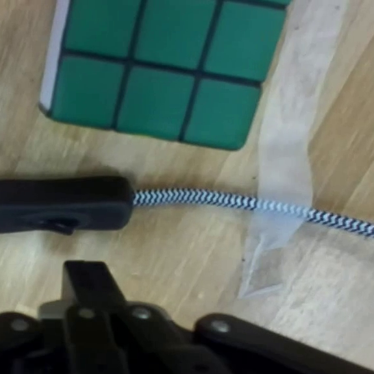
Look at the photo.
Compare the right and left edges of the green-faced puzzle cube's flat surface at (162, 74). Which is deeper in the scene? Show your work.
Normal (right, down, forward): (0.33, 0.23, -0.92)
Result: Right.

